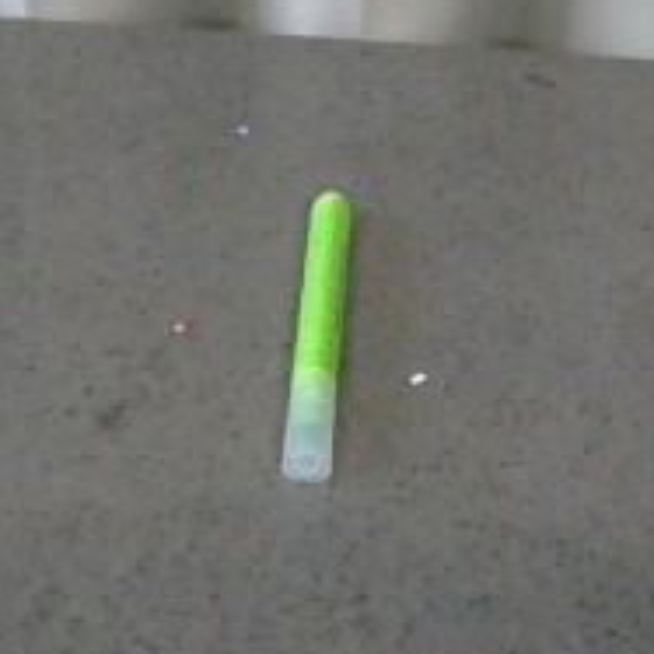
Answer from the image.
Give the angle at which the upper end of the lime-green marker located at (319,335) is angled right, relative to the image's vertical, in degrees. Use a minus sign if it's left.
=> 5
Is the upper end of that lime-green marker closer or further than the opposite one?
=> Further.
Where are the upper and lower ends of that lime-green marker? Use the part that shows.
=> (332,193) and (306,481)
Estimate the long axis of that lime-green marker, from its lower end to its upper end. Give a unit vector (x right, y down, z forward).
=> (0.06, -0.71, 0.70)
